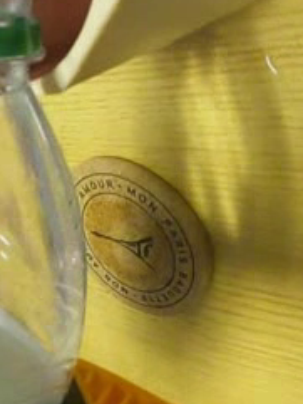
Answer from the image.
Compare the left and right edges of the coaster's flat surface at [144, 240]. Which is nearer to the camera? right
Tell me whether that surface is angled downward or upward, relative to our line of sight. down
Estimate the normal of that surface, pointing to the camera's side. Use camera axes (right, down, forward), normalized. [-0.62, 0.44, -0.65]
